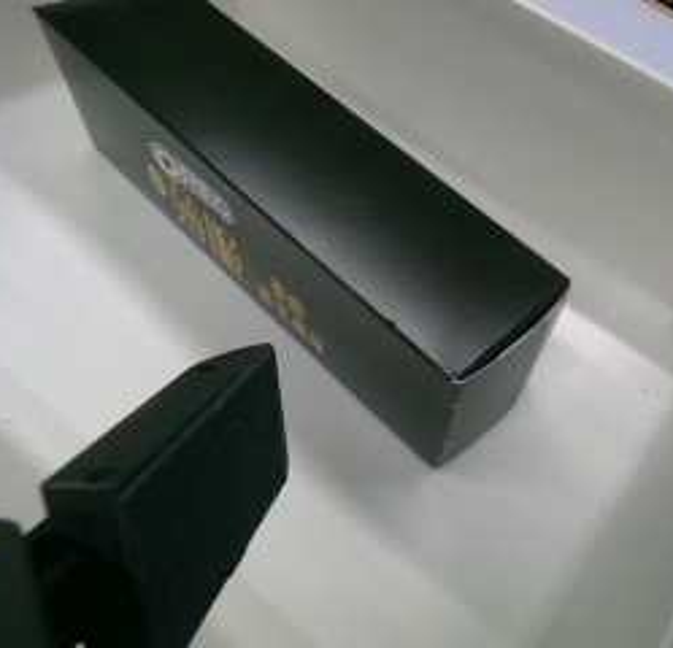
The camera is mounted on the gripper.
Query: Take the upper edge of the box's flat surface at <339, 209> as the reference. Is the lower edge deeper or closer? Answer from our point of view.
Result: closer
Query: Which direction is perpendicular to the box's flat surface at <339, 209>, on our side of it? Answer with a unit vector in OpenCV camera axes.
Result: (-0.04, -0.55, -0.83)
